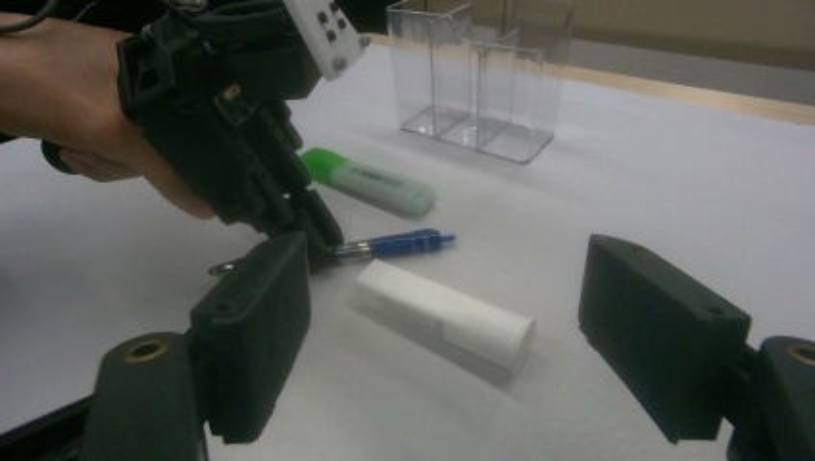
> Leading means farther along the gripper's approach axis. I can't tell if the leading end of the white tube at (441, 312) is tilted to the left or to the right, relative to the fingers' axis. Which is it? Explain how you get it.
Ends: left (359, 276); right (529, 350)
Axis, right to left (right, down, forward): [-0.82, -0.28, 0.50]
Fingers: [-0.01, -0.31, 0.95]
Result: To the left
